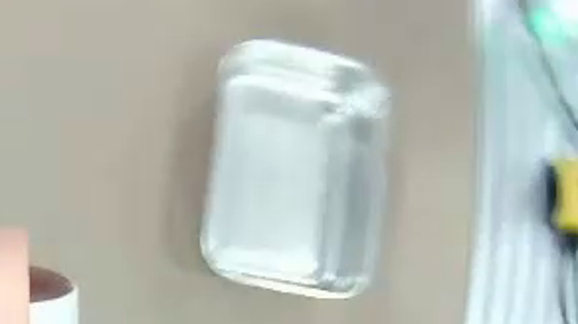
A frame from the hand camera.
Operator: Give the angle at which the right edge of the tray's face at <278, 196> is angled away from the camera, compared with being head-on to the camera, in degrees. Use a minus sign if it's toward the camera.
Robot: 16
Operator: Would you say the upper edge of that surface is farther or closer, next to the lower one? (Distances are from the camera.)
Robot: farther
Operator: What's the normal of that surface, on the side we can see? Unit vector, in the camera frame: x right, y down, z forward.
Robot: x=0.29, y=-0.24, z=-0.93
